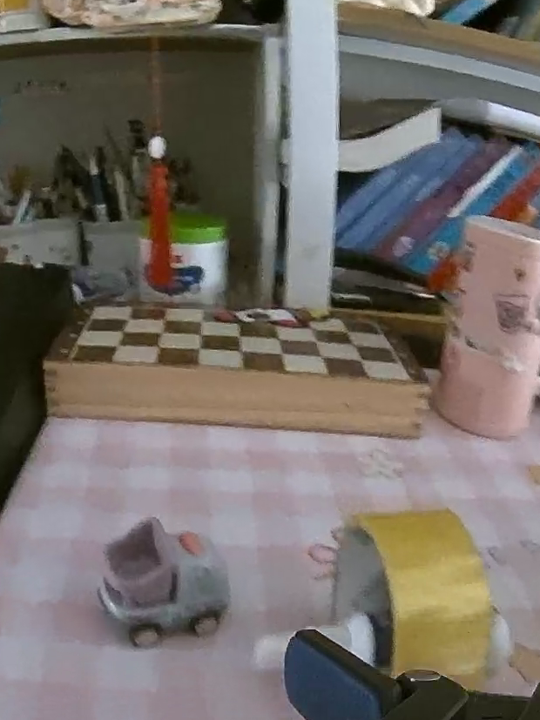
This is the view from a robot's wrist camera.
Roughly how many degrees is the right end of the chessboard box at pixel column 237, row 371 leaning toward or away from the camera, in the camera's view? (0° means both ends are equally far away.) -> 1° away
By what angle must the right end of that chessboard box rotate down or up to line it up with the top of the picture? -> turn it 4° up
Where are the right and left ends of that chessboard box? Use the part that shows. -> column 429, row 386 and column 44, row 362
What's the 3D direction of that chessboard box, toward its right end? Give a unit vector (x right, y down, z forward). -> (1.00, 0.06, 0.06)
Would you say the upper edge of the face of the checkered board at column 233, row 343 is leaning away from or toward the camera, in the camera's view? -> away
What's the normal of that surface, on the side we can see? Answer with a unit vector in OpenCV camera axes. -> (0.08, -0.91, -0.40)
